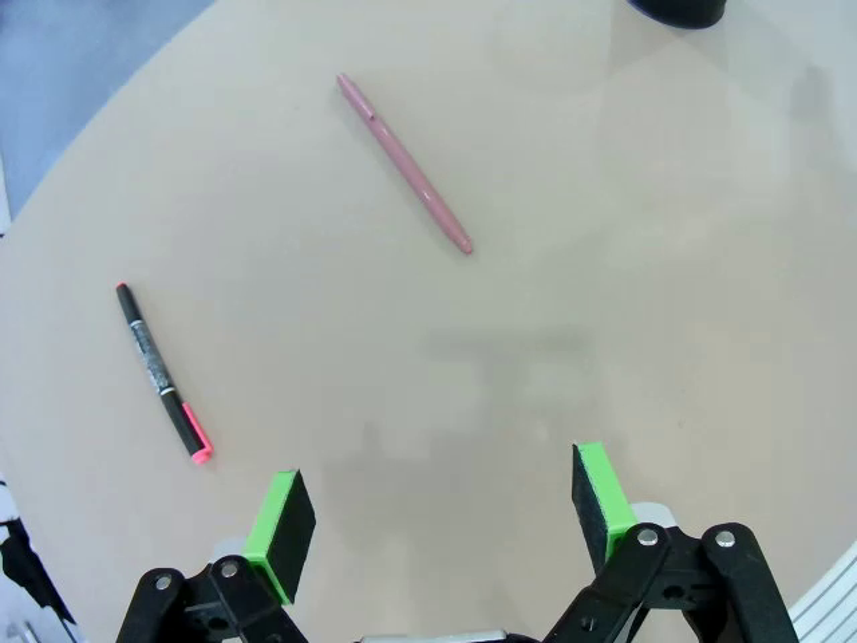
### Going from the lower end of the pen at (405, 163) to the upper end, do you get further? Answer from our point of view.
yes

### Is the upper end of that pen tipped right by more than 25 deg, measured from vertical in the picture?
no

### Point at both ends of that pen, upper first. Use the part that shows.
(338, 75) and (470, 253)

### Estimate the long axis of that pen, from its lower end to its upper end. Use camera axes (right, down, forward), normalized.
(-0.54, -0.82, 0.18)

